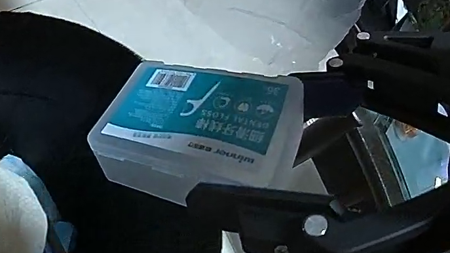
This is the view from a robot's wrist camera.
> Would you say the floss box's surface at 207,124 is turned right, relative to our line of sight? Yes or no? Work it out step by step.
Normal (right, down, forward): x=-0.09, y=-0.71, z=-0.70
Result: no
